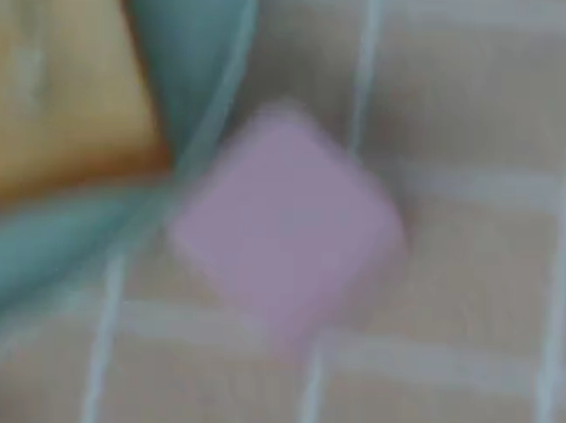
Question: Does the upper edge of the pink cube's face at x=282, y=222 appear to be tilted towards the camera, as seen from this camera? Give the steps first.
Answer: Normal (right, down, forward): (-0.10, -0.28, -0.96)
Result: No.

